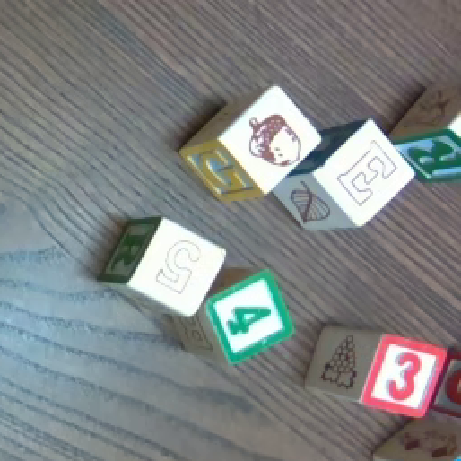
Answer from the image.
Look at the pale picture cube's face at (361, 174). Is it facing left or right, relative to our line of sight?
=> Right.
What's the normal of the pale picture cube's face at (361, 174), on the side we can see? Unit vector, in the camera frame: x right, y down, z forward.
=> (0.54, 0.00, -0.84)
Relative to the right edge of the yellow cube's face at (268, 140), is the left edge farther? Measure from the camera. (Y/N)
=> N
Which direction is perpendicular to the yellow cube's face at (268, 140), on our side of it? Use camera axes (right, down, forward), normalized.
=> (0.53, -0.04, -0.85)
